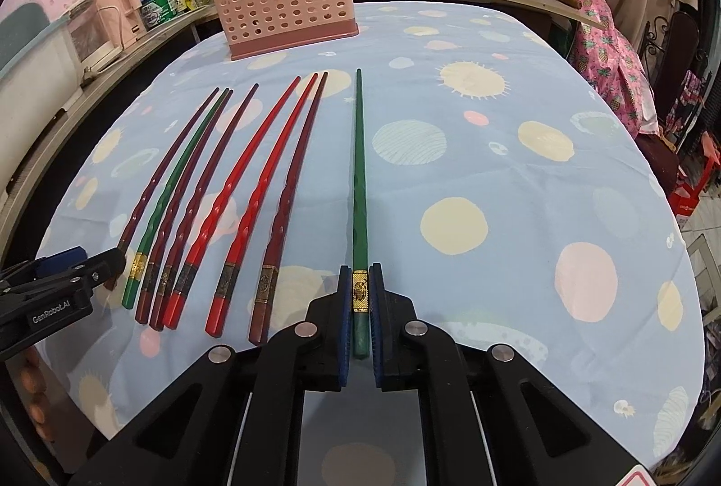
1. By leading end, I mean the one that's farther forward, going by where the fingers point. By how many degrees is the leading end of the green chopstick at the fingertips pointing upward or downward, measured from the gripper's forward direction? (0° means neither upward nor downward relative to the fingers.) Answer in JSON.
{"direction": "up", "degrees": 36}
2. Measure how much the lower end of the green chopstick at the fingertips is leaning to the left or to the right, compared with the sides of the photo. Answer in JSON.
{"direction": "none", "degrees": 0}
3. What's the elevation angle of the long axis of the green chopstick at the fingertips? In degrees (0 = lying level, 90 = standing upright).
3°
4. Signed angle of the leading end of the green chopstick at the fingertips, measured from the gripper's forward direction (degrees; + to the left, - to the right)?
1
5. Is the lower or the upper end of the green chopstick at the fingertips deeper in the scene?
The upper end
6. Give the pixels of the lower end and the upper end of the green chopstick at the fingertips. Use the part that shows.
column 361, row 358 and column 358, row 69
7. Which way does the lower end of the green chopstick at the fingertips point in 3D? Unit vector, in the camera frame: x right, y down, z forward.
x=0.01, y=0.85, z=-0.53
